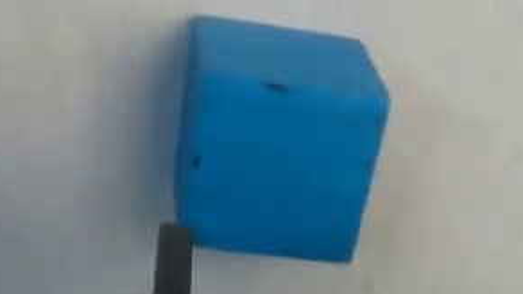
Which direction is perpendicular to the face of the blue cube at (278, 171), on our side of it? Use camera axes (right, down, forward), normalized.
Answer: x=0.04, y=0.37, z=-0.93
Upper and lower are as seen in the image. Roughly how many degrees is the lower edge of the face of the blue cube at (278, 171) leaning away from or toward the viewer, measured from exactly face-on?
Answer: 23 deg away.
